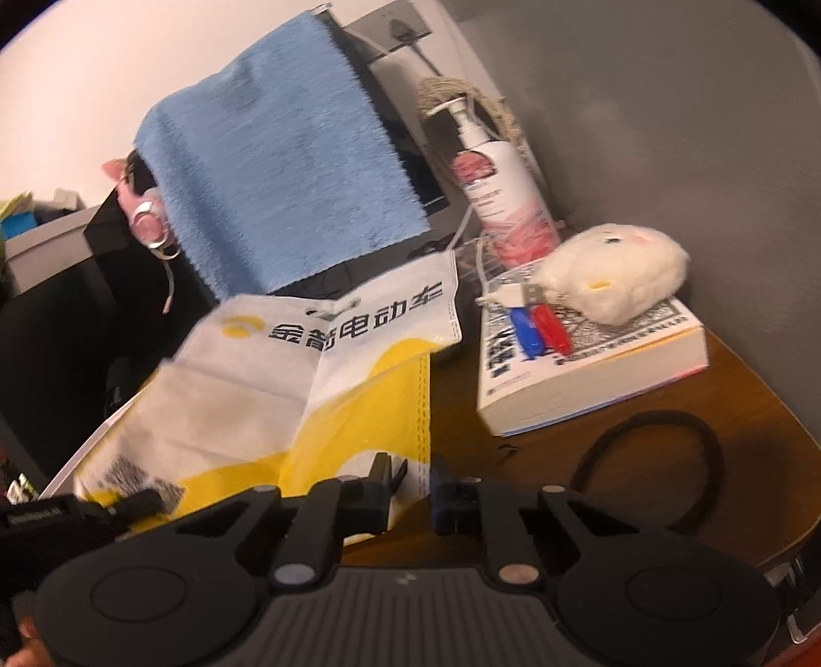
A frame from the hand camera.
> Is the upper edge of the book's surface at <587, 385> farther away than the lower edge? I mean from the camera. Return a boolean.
False
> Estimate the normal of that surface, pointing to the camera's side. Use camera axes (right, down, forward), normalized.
(-0.23, 0.38, -0.89)
